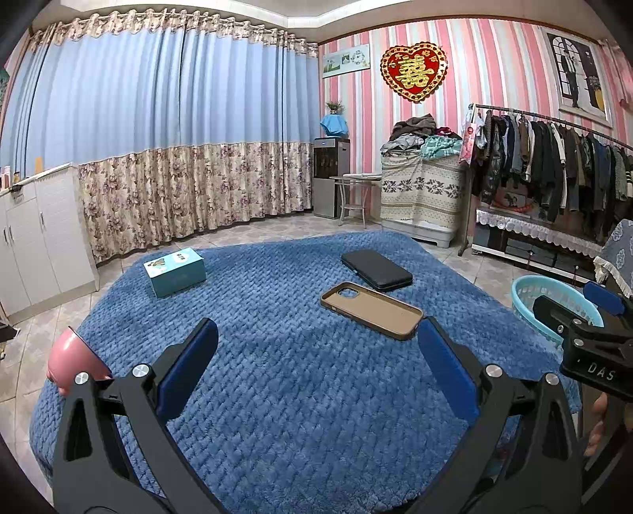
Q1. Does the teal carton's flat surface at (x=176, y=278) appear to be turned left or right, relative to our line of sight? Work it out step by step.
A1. Normal (right, down, forward): x=0.75, y=0.24, z=-0.62
Result: Right.

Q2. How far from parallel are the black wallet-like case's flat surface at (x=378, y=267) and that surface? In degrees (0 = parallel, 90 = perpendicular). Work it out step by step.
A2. Normal (right, down, forward): x=-0.02, y=-0.92, z=-0.40
Other normal: x=0.75, y=0.24, z=-0.62
Result: 89 degrees.

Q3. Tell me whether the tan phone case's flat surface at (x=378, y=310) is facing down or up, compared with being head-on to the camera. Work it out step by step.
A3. Normal (right, down, forward): x=0.01, y=-0.93, z=-0.38
Result: Up.

